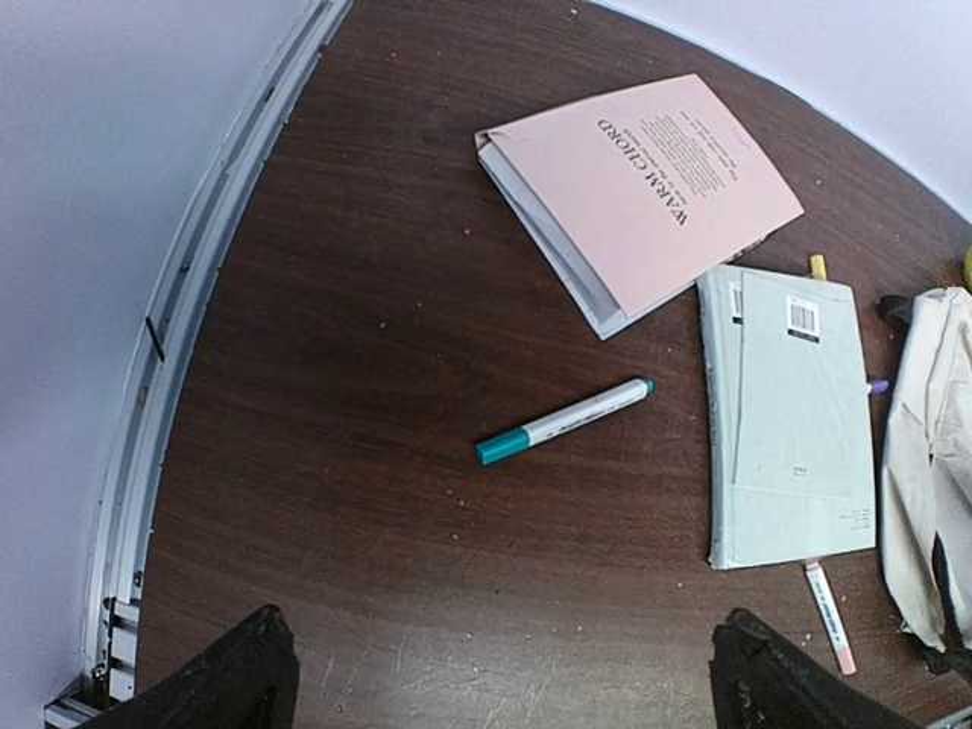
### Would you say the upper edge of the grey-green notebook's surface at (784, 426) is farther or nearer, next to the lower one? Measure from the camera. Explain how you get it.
Normal (right, down, forward): [0.08, -0.24, -0.97]
Result: Farther

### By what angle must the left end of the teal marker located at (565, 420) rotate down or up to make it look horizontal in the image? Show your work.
Ends: left (477, 457); right (653, 382)
Result: Turn it 23 deg up

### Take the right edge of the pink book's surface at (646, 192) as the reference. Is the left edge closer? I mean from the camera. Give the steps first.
Normal (right, down, forward): [0.15, -0.29, -0.95]
Result: Yes

